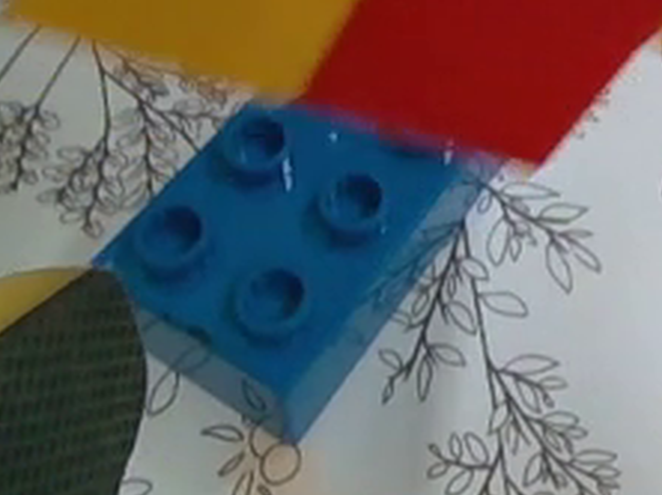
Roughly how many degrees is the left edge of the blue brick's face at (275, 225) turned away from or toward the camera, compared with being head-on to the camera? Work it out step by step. Normal (right, down, forward): x=-0.06, y=-0.44, z=-0.90
Result: away by 6 deg
